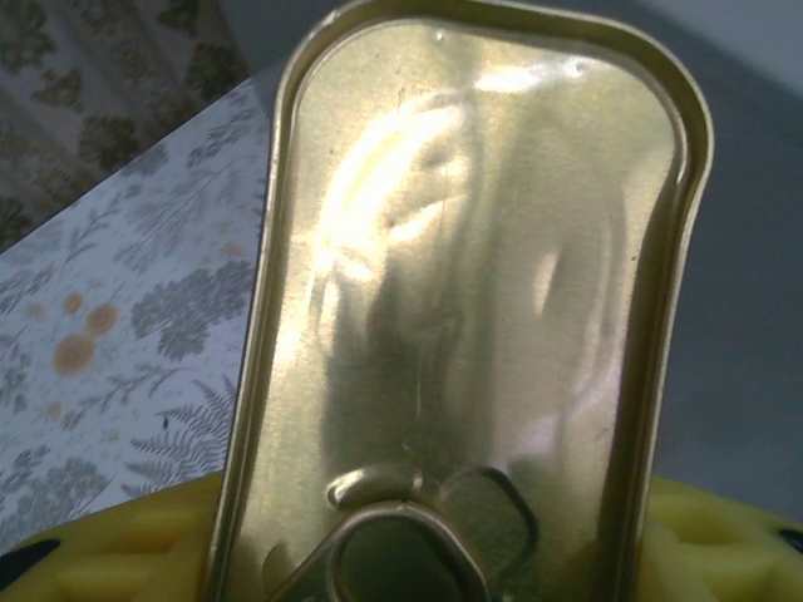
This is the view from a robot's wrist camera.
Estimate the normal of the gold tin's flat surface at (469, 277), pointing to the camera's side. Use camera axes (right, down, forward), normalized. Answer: (-0.01, -0.09, -1.00)
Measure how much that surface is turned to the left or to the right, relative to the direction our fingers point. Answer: 1 deg right.
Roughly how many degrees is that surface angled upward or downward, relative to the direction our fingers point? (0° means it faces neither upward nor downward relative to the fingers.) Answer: 31 deg up.
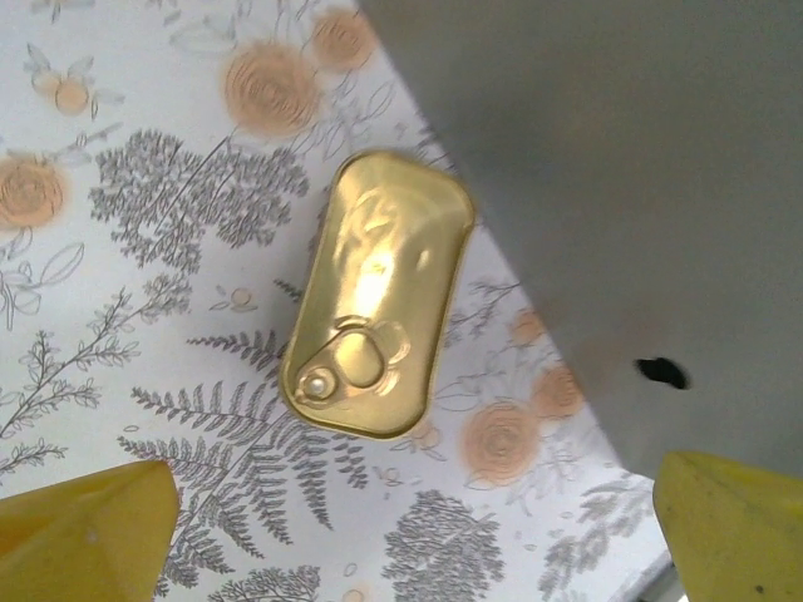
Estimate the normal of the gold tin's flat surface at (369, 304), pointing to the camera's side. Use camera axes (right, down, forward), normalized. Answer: (0.29, -0.01, -0.96)
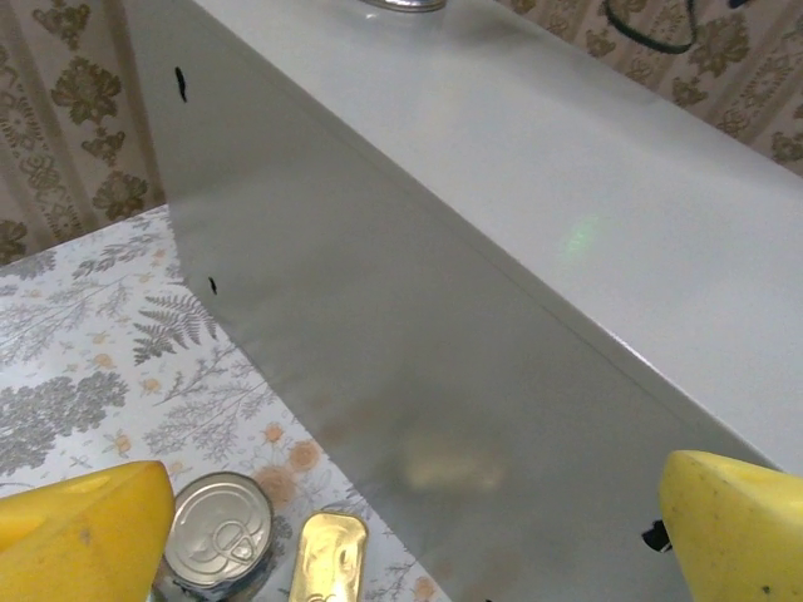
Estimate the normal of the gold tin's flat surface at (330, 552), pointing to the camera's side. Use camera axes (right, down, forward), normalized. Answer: (0.19, -0.59, -0.78)
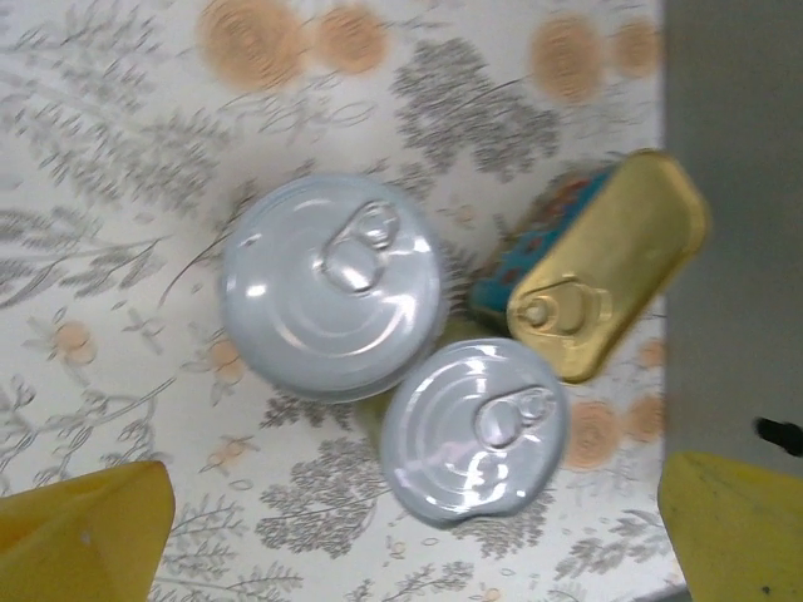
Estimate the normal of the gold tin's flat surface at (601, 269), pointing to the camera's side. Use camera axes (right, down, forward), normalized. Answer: (0.30, 0.14, -0.94)
